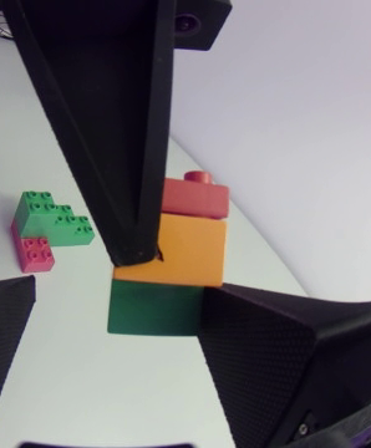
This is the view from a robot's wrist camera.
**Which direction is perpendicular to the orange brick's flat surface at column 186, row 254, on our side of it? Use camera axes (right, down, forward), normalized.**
[0.31, -0.02, -0.95]

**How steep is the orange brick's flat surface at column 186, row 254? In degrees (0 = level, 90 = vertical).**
48°

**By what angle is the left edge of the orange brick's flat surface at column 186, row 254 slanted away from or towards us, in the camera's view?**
towards by 18°

